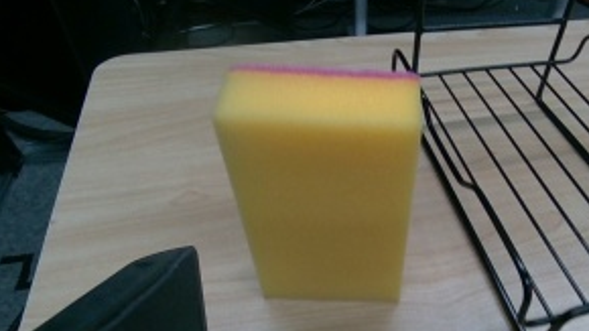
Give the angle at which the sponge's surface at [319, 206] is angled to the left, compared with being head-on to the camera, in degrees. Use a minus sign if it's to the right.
8
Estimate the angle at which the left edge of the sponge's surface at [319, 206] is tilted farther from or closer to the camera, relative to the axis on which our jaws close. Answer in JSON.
{"direction": "none", "degrees": 0}
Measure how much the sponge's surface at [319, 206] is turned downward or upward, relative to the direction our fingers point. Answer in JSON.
{"direction": "down", "degrees": 32}
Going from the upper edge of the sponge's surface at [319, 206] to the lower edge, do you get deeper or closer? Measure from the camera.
deeper
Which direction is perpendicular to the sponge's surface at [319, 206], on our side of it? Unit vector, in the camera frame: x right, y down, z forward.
(-0.14, 0.66, -0.74)
